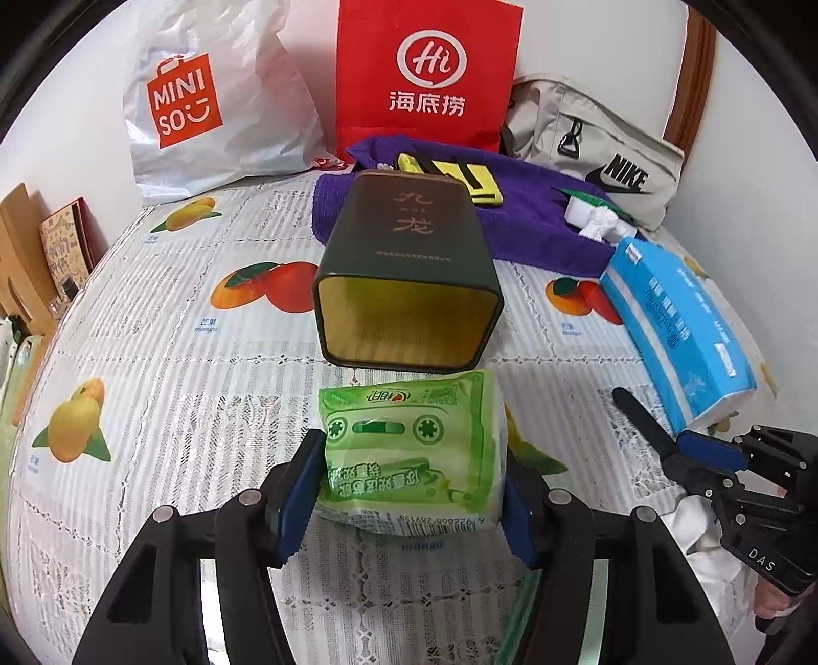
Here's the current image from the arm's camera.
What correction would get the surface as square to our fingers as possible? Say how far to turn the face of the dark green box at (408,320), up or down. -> Turn it up by 38°.
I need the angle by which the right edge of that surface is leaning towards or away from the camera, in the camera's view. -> Towards by 1°.
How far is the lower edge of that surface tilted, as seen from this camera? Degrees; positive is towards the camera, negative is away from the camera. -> -47
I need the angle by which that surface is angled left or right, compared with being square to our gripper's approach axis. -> Left by 2°.
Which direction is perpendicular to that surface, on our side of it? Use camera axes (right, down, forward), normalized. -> (-0.02, 0.75, -0.66)
